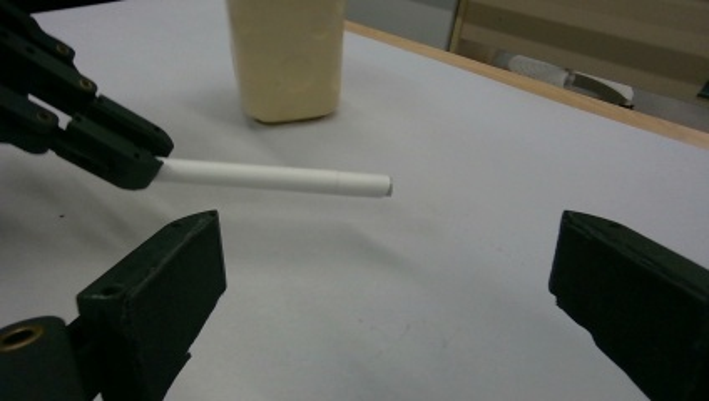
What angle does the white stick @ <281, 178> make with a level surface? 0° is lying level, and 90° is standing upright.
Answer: 2 degrees
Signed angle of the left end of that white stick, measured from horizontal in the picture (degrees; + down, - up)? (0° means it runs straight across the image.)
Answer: -5
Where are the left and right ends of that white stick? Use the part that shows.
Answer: <156, 169> and <392, 187>
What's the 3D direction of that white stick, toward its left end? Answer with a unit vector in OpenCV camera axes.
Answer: [-1.00, -0.08, -0.05]
